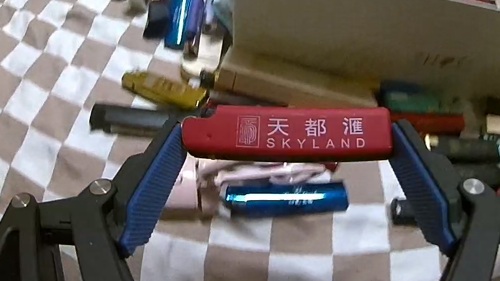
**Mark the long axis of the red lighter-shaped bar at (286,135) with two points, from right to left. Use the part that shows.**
(391,132) and (181,131)

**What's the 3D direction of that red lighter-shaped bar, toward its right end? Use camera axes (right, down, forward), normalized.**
[0.97, 0.03, -0.22]

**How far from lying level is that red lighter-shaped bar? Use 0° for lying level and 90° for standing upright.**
13°

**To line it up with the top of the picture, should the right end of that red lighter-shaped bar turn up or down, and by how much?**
0°

